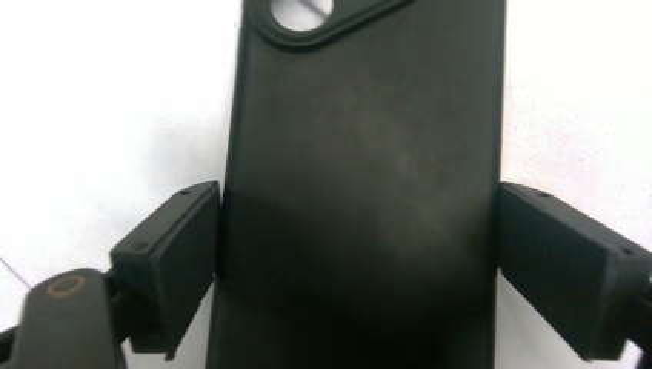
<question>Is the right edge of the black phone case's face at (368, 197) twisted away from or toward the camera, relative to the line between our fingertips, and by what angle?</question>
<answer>2 deg toward the camera</answer>
